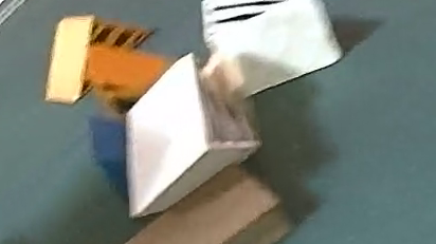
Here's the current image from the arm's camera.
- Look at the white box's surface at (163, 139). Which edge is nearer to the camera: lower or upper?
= Lower.
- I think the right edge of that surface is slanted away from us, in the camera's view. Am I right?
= Nope.
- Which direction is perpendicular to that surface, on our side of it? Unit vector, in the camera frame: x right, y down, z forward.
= (-0.64, -0.51, -0.58)
